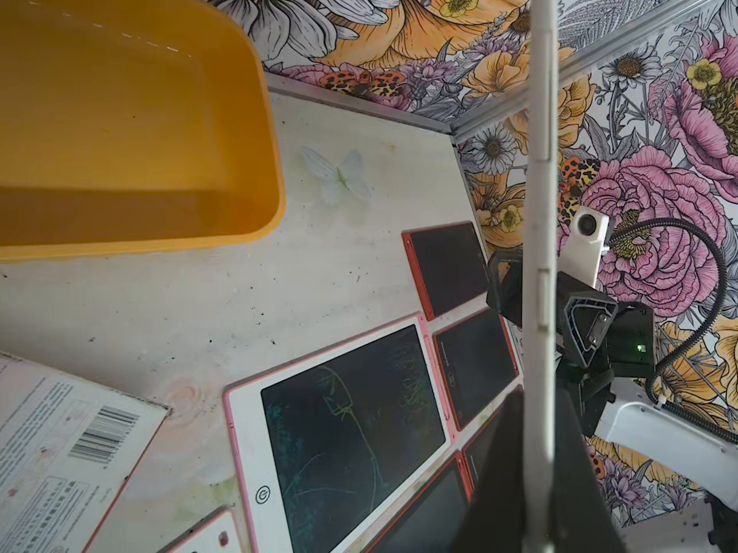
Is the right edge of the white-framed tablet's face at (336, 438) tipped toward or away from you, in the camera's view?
away from me
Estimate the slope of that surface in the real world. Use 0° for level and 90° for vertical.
1 degree
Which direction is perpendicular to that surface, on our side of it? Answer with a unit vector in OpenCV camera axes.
(0.65, -0.26, -0.72)
